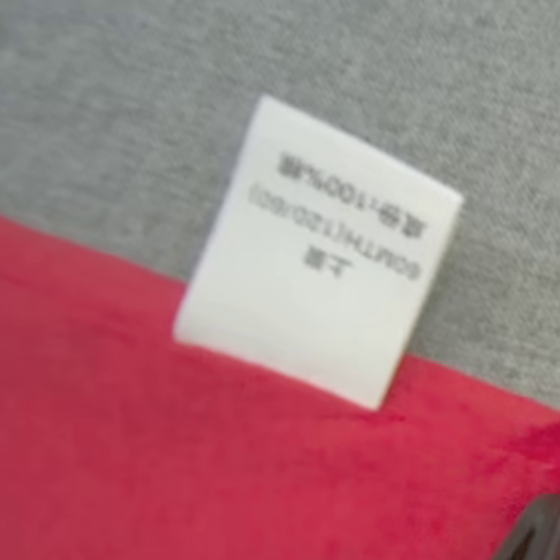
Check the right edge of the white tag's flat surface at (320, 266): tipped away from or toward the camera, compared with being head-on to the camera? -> Toward
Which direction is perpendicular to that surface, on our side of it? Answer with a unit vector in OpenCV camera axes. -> x=-0.31, y=0.12, z=-0.94
